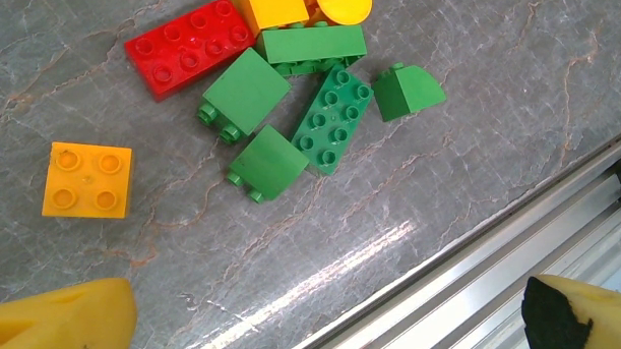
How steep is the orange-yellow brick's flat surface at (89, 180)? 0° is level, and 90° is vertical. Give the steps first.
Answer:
Normal (right, down, forward): (0.34, -0.04, -0.94)
Up: (0.36, -0.06, -0.93)
Result: 2 degrees
